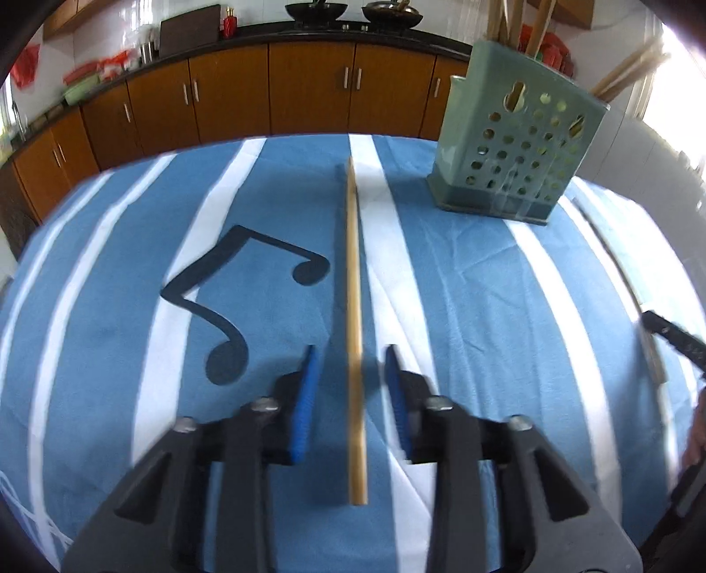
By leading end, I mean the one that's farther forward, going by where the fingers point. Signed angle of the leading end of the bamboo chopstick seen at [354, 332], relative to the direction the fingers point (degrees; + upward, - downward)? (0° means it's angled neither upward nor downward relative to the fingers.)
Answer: 39
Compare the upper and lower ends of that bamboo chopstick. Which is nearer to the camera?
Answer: Lower.
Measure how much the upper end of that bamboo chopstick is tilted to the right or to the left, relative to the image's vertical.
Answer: Left by 1°.
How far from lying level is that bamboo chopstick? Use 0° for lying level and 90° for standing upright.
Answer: 1°.
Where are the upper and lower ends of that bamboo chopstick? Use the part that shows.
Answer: [350, 157] and [357, 505]
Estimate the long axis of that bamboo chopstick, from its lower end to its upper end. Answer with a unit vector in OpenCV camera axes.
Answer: [-0.02, -0.81, 0.59]
